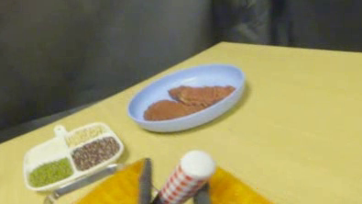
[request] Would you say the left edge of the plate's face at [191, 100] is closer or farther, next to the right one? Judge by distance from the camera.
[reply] farther
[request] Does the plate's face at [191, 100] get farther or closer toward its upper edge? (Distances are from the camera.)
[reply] farther
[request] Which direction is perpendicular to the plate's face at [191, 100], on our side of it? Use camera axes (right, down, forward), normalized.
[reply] x=-0.32, y=-0.83, z=-0.45
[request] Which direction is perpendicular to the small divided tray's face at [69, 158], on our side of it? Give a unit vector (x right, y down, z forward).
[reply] x=-0.33, y=-0.84, z=-0.42
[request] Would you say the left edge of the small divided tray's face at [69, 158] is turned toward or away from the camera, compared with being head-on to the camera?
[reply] away from the camera
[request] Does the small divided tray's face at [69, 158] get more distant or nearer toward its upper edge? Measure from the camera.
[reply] more distant
